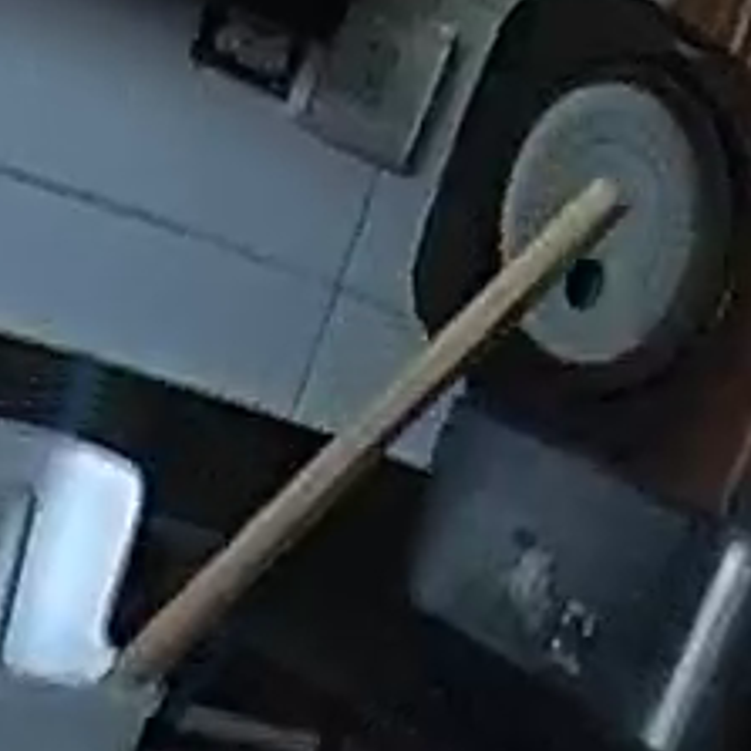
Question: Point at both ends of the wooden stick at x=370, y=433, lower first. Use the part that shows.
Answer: x=123, y=687 and x=617, y=189

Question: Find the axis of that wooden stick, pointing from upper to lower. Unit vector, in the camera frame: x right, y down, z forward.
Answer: [-0.66, 0.71, 0.25]

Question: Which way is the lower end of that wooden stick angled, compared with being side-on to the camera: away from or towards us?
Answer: Away.

